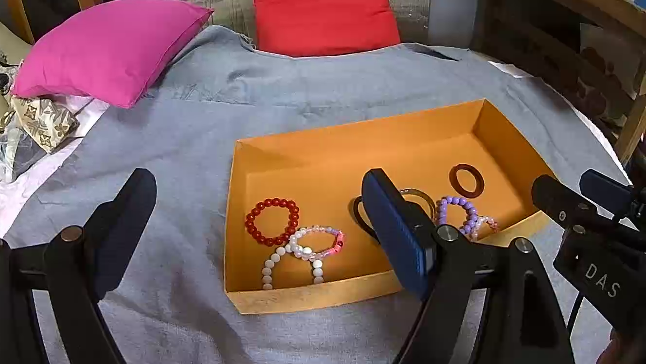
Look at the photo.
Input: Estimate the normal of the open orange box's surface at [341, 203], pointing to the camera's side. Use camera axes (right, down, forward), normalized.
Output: x=-0.02, y=-0.68, z=-0.74
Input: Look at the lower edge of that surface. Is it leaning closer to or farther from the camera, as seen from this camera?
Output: Closer
